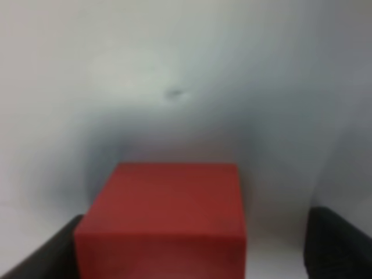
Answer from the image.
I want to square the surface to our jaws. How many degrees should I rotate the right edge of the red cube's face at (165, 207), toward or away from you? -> Turn it away from me by 2 degrees
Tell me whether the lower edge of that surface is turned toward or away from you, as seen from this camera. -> Toward
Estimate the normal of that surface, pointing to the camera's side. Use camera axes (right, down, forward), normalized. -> x=-0.02, y=-0.90, z=-0.44
